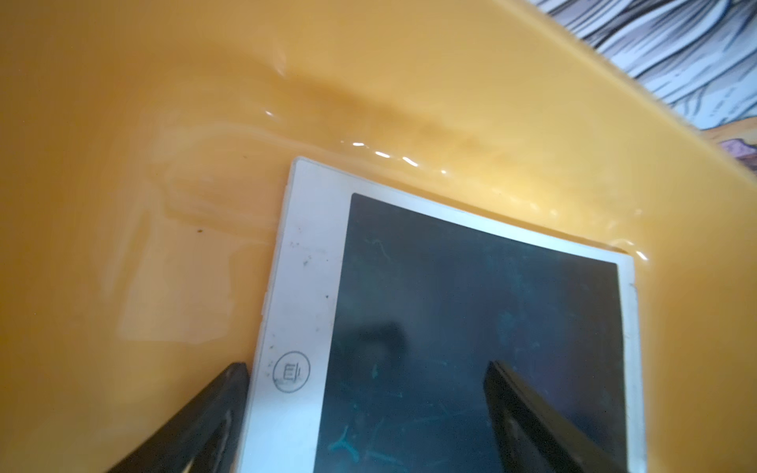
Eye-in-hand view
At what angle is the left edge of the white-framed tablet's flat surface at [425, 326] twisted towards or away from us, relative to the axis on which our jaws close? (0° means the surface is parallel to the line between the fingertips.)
22° towards us.
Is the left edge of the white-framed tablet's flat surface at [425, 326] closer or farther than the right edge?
Closer.
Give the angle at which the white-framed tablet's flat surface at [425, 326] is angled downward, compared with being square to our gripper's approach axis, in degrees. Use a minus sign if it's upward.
-33
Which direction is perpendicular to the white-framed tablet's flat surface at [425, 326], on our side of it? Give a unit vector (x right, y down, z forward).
[0.40, -0.07, -0.91]
